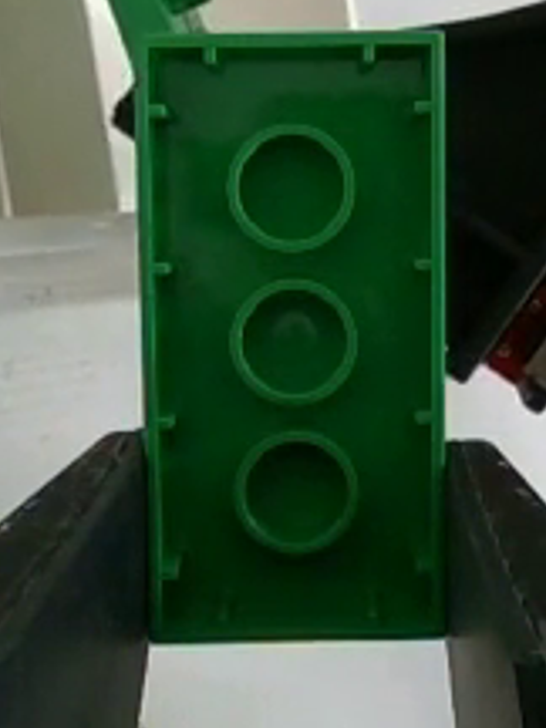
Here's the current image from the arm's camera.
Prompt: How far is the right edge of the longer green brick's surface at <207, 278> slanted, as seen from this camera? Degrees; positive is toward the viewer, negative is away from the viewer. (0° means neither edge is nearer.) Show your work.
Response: Normal (right, down, forward): [-0.03, 0.08, -1.00]
Result: 4

